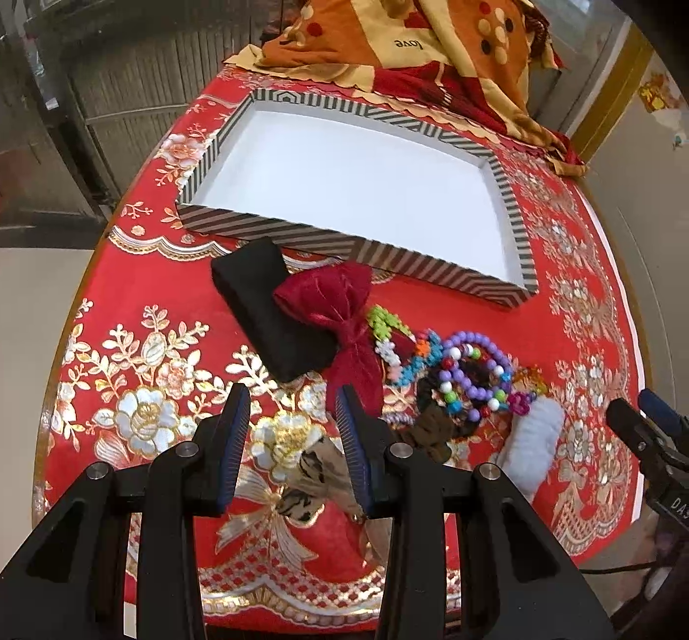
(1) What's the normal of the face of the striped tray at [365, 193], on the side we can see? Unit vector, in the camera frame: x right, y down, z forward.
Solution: (0.21, -0.37, -0.90)
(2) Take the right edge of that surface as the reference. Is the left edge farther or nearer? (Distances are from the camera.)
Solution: Nearer.
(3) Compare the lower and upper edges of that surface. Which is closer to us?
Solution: The lower edge.
